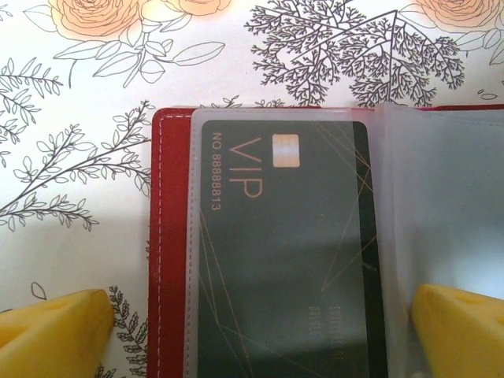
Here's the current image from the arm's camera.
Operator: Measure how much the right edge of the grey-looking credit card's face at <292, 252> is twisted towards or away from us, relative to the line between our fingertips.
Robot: away by 3 degrees
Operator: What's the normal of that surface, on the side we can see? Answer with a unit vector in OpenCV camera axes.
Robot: x=0.02, y=-0.22, z=-0.98
